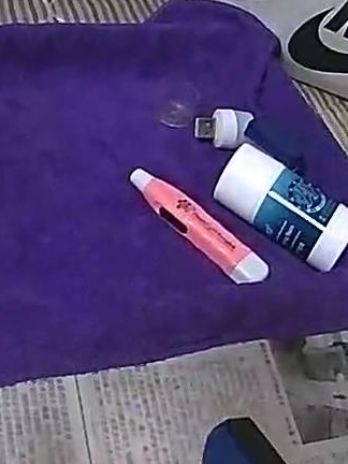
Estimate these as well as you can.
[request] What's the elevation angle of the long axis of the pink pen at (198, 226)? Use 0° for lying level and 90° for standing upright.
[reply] 1°
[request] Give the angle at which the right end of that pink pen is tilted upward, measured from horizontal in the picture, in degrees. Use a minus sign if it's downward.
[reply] -40
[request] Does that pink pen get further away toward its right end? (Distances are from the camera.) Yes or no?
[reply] no
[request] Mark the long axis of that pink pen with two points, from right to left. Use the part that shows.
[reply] (263, 281) and (132, 172)
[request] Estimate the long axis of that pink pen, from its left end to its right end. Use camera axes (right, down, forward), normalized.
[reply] [0.74, 0.61, -0.28]
